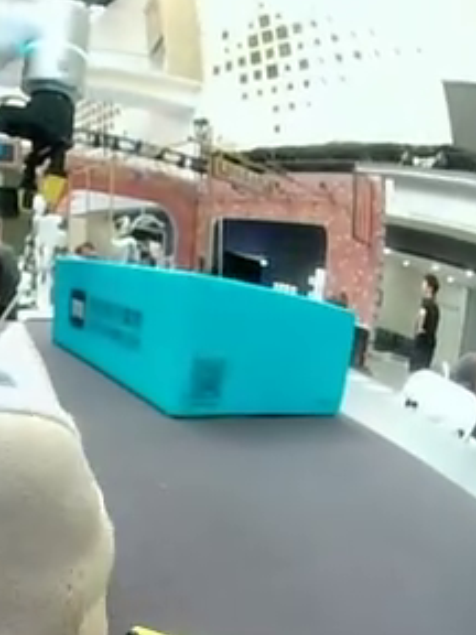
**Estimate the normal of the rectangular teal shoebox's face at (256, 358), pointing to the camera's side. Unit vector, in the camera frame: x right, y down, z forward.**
x=0.66, y=0.17, z=-0.73

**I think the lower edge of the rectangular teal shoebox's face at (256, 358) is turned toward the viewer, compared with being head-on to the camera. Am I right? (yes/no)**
No.

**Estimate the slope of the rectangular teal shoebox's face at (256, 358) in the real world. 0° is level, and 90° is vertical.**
90°.

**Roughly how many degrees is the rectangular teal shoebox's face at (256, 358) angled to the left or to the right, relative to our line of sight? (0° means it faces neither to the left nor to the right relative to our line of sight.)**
45° to the right.

